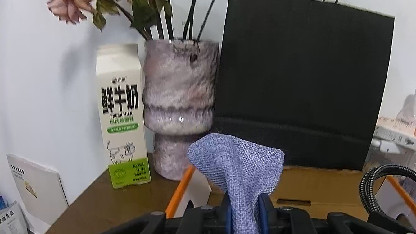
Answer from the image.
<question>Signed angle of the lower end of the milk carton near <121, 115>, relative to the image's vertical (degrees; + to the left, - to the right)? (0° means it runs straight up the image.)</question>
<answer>-4</answer>
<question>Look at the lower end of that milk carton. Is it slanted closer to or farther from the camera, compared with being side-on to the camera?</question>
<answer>farther</answer>
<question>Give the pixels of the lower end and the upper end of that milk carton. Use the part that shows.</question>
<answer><130, 185> and <120, 44></answer>
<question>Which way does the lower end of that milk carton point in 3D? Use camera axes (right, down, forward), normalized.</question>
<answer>(-0.02, 0.96, 0.27)</answer>
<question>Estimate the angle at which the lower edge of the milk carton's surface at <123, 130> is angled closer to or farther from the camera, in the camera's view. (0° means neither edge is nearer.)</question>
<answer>19° farther</answer>
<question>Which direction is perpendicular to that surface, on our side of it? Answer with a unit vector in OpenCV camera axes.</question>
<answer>(0.40, 0.29, -0.87)</answer>
